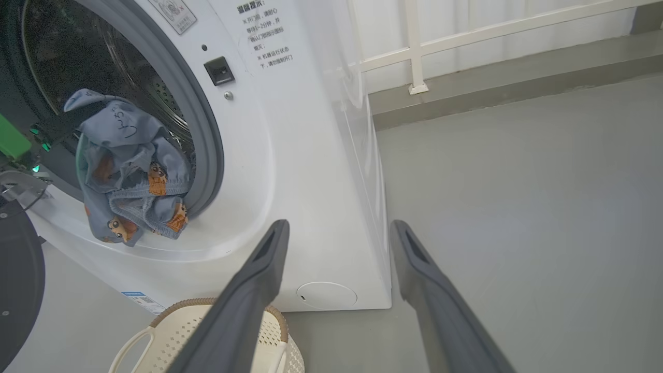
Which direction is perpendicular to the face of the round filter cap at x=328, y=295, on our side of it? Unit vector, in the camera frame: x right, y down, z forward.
[-0.11, 0.64, -0.76]
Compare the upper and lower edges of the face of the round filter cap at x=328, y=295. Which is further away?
Lower
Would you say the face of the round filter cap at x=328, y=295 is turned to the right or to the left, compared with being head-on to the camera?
Left
